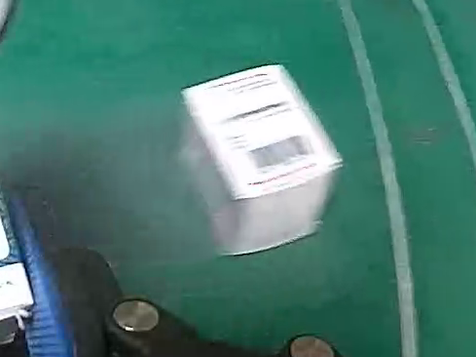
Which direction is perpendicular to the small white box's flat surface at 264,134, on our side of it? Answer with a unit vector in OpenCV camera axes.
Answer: [0.10, -0.59, -0.80]
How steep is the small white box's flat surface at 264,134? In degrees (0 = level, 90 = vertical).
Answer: 2°
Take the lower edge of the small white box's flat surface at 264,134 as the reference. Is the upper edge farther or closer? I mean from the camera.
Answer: farther
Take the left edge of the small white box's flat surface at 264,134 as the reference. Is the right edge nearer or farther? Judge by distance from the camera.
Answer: farther
